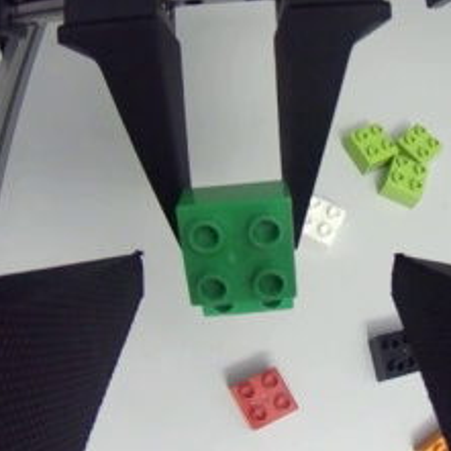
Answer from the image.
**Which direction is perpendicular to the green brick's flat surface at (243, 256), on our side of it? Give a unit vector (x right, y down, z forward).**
(-0.03, 0.26, -0.97)

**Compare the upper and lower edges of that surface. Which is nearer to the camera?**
The upper edge

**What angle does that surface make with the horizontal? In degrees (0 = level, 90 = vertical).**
39 degrees

